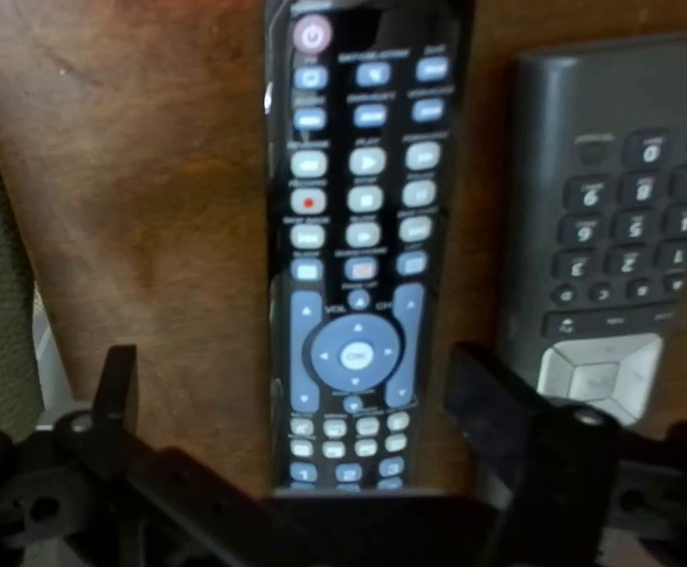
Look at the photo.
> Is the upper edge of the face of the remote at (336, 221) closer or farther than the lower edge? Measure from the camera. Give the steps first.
Normal (right, down, forward): [0.23, 0.41, -0.88]
Result: Closer
